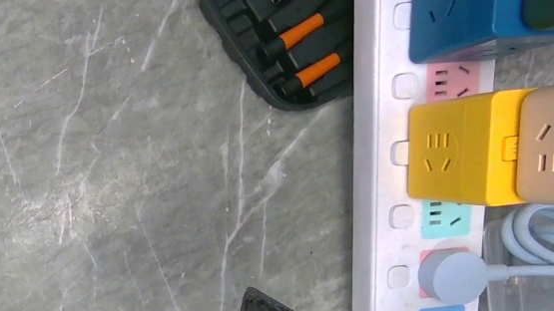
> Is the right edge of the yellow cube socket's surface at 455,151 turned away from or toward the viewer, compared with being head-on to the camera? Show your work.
Normal (right, down, forward): (-0.92, 0.07, -0.37)
Result: toward
